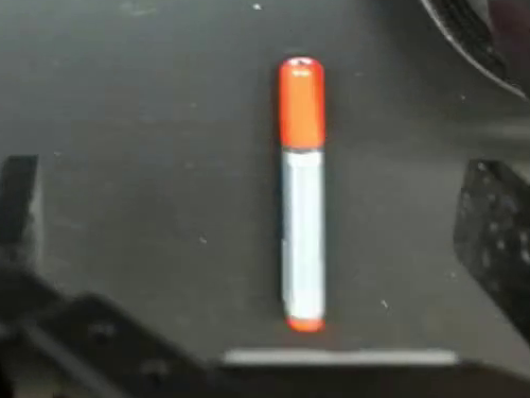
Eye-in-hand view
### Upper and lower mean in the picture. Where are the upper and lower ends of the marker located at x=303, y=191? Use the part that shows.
x=300, y=56 and x=305, y=332

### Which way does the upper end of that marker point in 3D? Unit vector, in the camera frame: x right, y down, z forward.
[-0.02, -0.89, -0.45]

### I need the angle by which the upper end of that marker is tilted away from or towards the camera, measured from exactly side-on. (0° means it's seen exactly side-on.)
Towards the camera by 27°.

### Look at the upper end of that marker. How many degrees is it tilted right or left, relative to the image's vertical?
Left by 1°.

